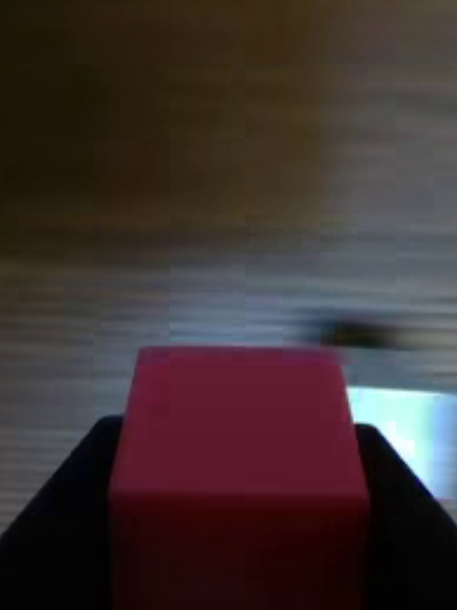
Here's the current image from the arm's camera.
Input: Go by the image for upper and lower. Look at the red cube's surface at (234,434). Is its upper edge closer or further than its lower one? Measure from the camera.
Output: Further.
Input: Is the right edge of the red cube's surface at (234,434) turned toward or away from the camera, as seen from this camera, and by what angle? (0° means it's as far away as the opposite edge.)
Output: 4 degrees away.
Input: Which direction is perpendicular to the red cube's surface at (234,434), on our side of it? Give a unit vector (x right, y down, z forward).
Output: [0.04, -0.87, -0.50]
